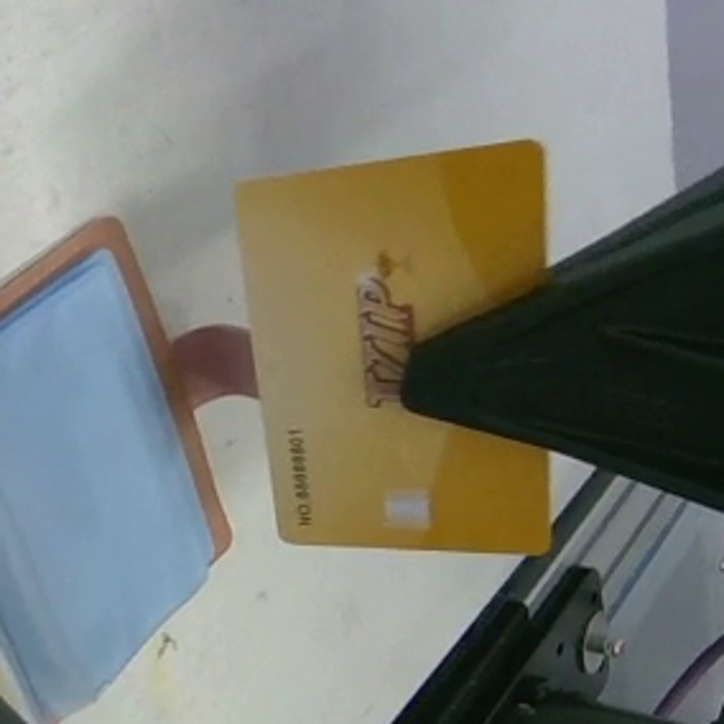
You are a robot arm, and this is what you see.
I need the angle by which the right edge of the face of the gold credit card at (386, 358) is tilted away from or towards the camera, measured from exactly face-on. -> 7° towards
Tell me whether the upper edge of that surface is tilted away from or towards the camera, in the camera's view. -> towards
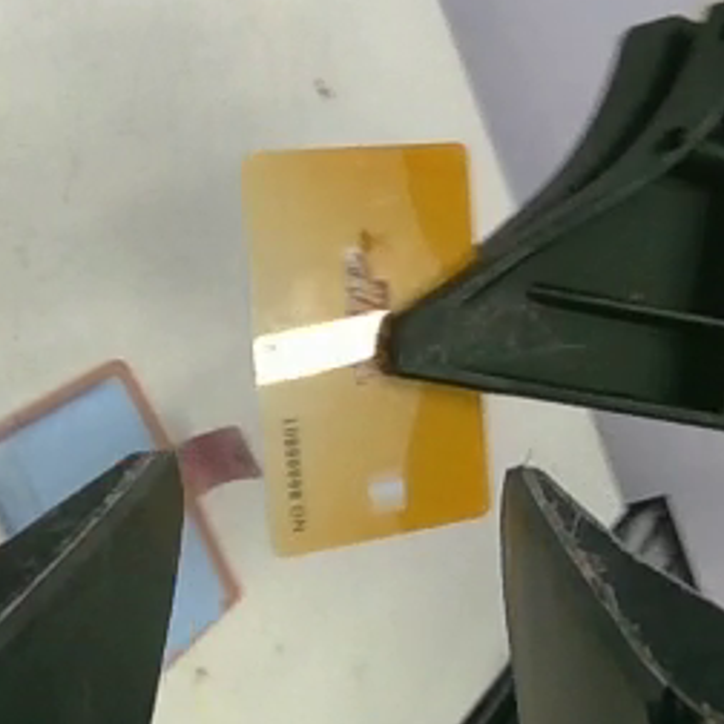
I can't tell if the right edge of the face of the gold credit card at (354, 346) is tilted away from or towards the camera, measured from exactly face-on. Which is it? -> away
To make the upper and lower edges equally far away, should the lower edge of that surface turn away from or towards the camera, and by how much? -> turn it 4° towards the camera
